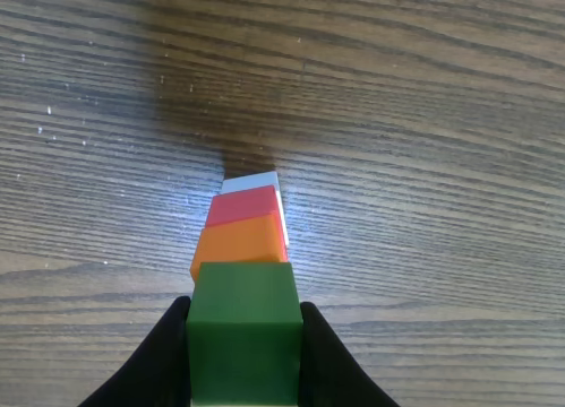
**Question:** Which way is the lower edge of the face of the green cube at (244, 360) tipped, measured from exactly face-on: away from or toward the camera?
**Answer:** Away from the camera.

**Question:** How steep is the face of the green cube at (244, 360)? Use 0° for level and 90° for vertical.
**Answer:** 12°.

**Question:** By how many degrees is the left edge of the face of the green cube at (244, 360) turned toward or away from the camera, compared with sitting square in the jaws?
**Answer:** 0°.

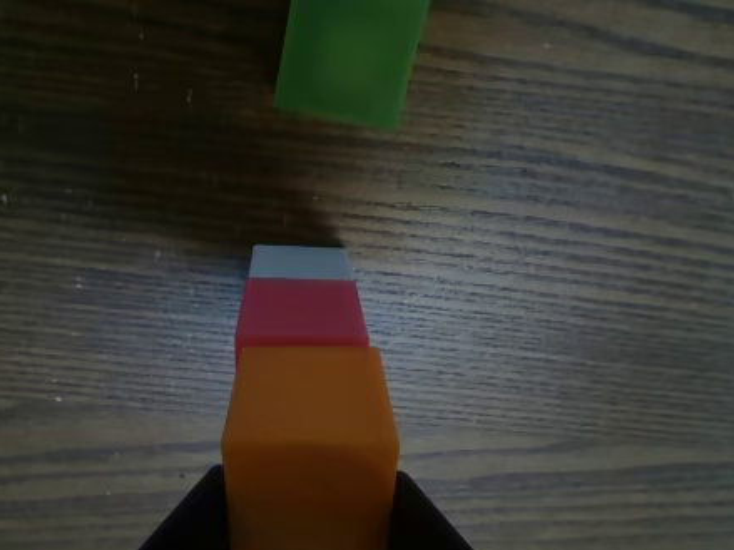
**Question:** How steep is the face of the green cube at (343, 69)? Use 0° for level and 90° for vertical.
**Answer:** 7°.

